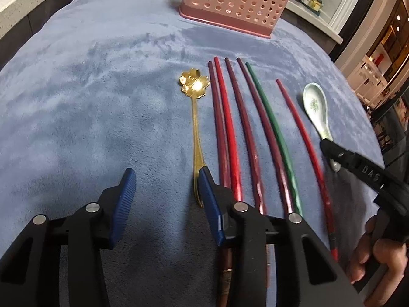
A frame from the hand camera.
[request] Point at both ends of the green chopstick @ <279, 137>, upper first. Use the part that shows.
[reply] <246, 62> and <299, 216>
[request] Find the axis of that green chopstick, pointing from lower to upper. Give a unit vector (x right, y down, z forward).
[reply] [-0.16, -0.92, 0.37]
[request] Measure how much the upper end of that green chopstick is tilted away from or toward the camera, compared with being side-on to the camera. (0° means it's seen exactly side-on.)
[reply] 24° away from the camera.
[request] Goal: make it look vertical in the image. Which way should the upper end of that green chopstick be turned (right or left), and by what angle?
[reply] Turn it 19° right.
